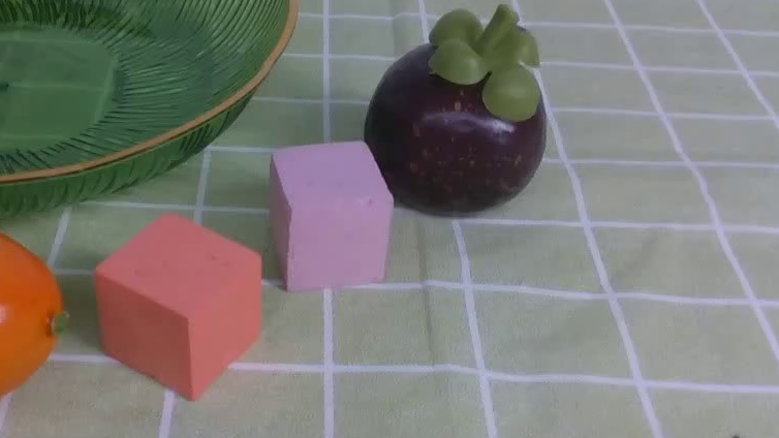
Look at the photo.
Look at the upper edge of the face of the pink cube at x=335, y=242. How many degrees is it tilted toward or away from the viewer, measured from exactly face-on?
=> 40 deg toward
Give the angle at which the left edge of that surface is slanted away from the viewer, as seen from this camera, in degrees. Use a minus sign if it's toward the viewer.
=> -12
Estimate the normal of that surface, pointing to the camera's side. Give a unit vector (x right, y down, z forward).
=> [0.21, 0.61, -0.76]
